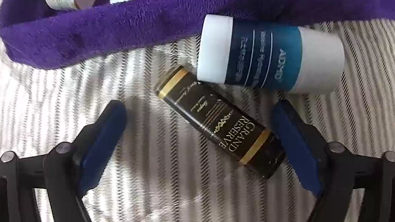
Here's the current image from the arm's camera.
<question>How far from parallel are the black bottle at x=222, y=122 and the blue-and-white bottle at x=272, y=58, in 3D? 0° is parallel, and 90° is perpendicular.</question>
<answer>31°.</answer>
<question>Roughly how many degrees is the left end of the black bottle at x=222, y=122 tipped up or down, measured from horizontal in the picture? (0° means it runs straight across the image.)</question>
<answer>39° up.</answer>
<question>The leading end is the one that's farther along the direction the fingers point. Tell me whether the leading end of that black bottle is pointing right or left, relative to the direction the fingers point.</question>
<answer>Left.</answer>
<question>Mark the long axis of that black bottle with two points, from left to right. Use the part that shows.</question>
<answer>x=166, y=76 and x=279, y=166</answer>
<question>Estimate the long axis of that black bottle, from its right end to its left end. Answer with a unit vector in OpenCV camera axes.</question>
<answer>x=-0.75, y=-0.64, z=0.13</answer>
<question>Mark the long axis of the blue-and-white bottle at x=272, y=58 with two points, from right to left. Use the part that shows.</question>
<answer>x=344, y=68 and x=198, y=47</answer>
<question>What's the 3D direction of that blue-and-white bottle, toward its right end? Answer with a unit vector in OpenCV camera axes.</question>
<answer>x=0.98, y=0.17, z=-0.06</answer>
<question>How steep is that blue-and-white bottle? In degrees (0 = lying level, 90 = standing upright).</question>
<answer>0°.</answer>
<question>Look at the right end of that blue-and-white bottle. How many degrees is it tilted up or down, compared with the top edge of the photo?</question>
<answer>8° down.</answer>
